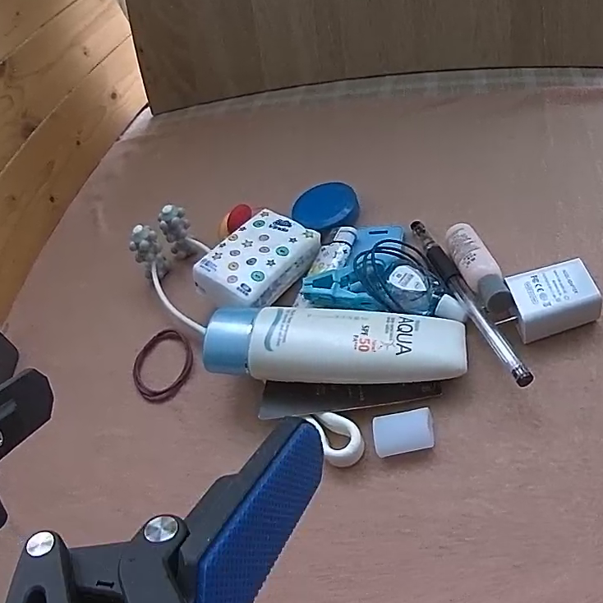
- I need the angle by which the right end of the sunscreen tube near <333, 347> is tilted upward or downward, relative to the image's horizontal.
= Downward by 1 degree
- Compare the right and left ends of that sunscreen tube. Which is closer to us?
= The right end
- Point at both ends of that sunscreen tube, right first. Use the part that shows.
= <466, 348> and <202, 342>
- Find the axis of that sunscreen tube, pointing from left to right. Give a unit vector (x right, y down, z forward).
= (0.97, 0.01, -0.24)
